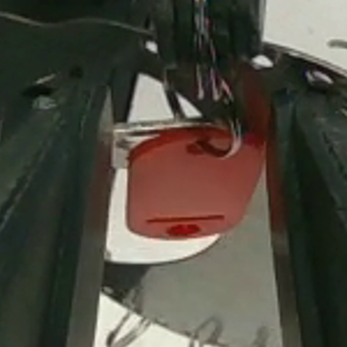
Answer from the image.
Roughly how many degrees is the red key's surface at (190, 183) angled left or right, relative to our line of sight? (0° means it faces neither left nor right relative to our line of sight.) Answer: Right by 7 deg
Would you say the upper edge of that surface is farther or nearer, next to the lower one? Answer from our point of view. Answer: Nearer
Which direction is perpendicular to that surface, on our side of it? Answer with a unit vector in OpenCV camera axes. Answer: [0.07, 0.69, -0.72]
